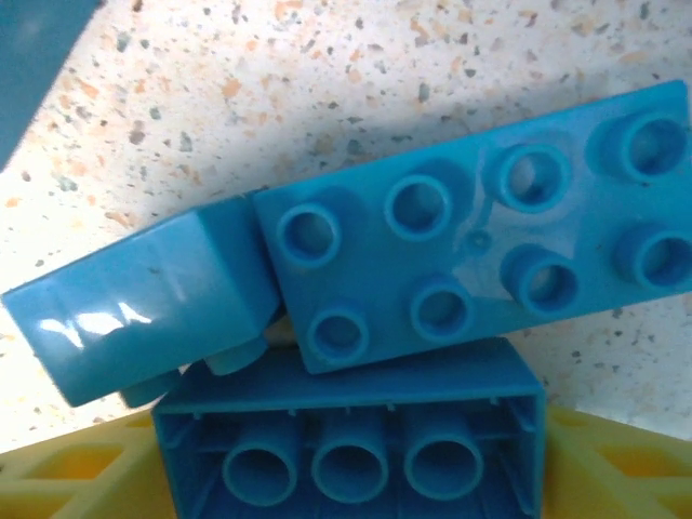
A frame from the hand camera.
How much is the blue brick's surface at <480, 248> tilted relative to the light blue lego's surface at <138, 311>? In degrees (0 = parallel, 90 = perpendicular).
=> 1 degree
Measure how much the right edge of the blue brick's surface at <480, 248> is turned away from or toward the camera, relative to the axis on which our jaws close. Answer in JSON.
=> {"direction": "toward", "degrees": 3}
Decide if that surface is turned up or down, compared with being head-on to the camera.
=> down
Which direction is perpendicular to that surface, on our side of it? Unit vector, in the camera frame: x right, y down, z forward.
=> x=-0.06, y=0.23, z=-0.97
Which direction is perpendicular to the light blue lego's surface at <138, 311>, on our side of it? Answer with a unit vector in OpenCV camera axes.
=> x=-0.05, y=0.24, z=-0.97
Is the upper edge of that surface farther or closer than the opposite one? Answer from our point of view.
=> closer
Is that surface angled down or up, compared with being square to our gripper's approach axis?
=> up
